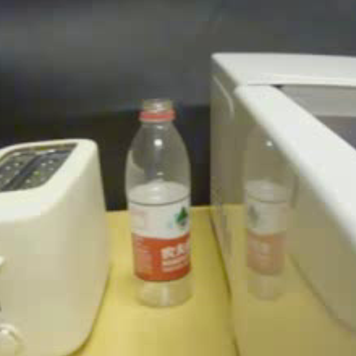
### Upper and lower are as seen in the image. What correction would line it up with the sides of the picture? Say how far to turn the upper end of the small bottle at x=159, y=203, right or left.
turn it right by 2 degrees

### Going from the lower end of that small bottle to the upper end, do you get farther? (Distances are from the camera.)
nope

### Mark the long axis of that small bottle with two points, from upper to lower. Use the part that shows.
x=157, y=99 and x=166, y=306

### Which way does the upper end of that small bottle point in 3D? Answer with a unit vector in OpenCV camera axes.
x=-0.03, y=-0.99, z=-0.13

